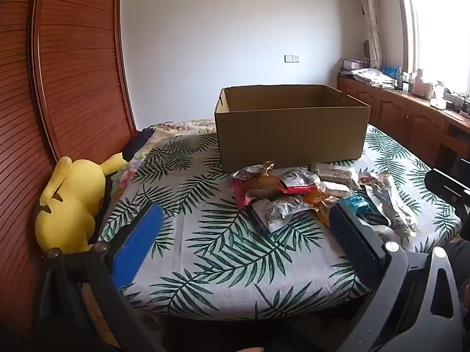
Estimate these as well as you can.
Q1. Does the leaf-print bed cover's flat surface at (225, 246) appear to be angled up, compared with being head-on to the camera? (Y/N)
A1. Y

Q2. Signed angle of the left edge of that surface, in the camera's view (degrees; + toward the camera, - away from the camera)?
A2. -8

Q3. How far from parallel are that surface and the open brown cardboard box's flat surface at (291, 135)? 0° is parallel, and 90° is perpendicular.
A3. 86 deg.

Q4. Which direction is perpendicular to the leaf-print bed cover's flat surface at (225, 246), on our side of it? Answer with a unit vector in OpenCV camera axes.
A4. (-0.08, -0.82, -0.57)

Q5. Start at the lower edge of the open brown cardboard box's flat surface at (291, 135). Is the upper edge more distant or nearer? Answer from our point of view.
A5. Nearer.

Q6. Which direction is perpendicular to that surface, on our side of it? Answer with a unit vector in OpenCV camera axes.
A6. (0.02, 0.62, -0.79)

